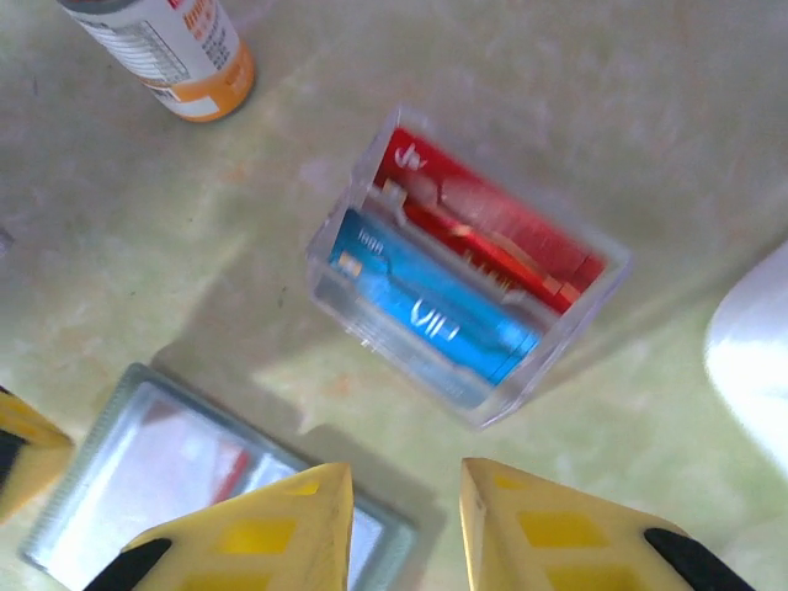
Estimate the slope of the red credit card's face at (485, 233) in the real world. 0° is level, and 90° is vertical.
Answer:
16°
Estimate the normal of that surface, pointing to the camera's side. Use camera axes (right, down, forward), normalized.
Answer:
(-0.24, 0.10, -0.97)
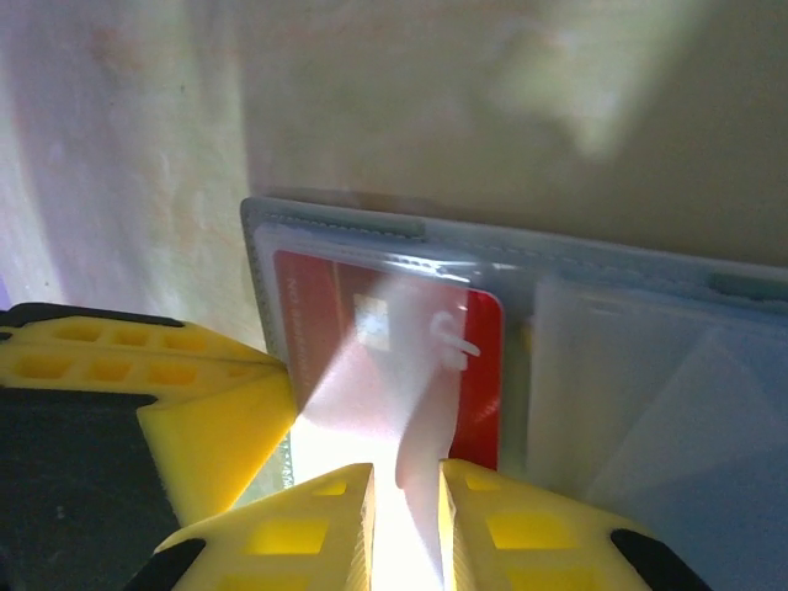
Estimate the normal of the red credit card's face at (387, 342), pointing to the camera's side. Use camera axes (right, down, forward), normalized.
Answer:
(-0.65, 0.30, -0.70)
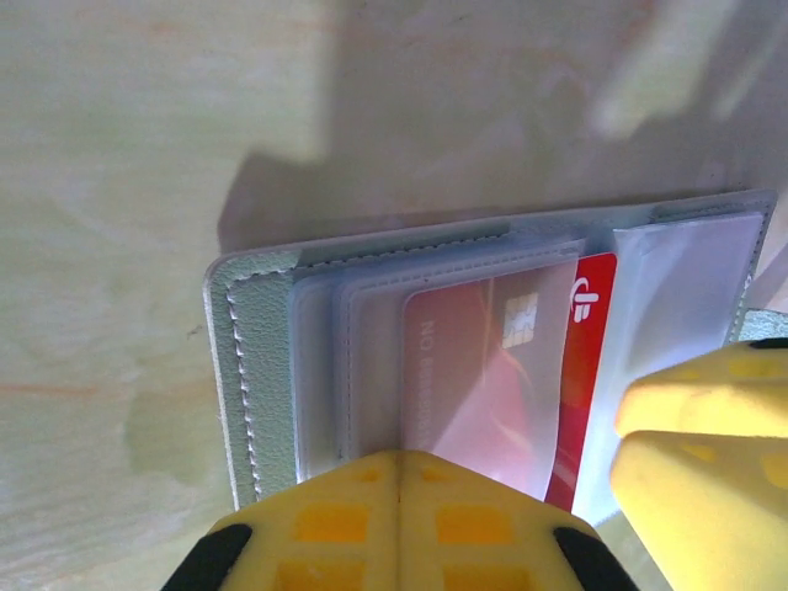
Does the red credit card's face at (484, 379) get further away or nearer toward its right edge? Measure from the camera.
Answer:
further away
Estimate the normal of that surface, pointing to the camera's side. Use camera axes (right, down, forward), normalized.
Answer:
(0.47, 0.31, -0.83)
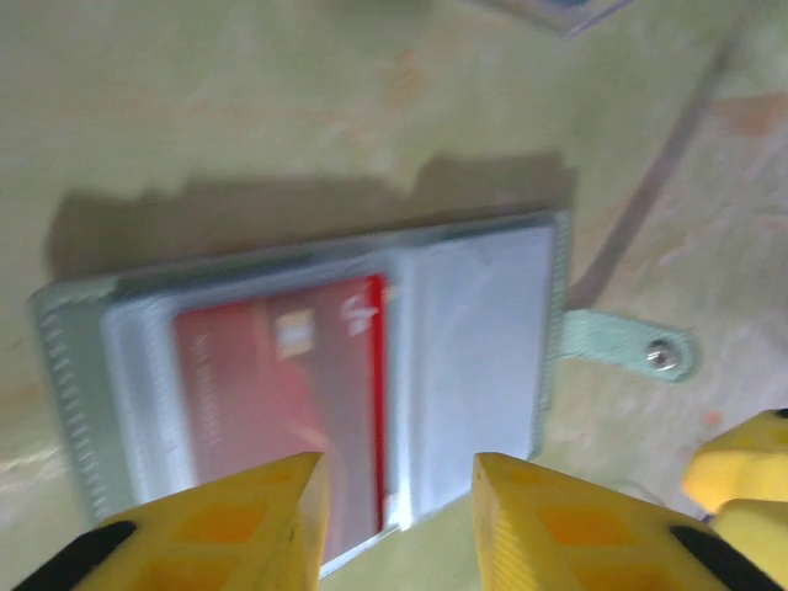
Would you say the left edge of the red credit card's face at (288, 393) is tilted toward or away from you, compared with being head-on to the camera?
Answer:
toward
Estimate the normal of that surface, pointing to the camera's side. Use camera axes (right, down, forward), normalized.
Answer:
(0.60, 0.26, -0.76)
